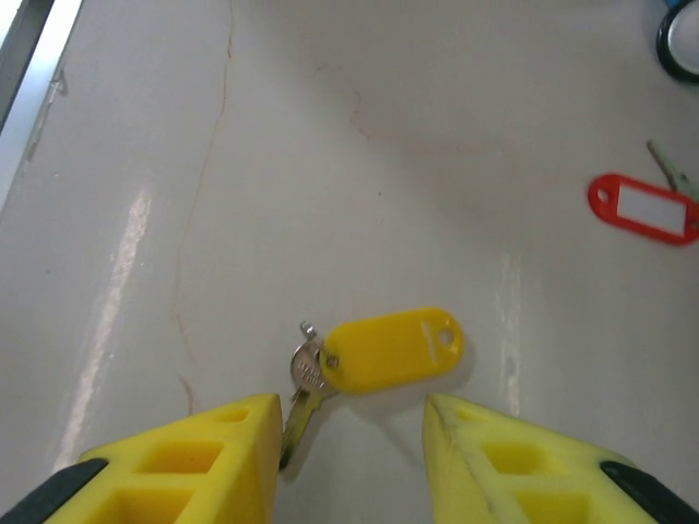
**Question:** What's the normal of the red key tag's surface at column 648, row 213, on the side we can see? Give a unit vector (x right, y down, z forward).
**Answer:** (0.12, -0.23, -0.96)

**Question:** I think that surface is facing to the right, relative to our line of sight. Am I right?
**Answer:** Yes.

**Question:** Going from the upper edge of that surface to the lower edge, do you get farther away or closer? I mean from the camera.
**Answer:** Closer.

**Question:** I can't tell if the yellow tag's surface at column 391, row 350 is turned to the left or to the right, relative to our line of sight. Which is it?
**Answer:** To the right.

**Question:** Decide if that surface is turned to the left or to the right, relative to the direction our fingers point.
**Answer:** To the right.

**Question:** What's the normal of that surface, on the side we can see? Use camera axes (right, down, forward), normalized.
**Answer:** (0.21, -0.28, -0.94)

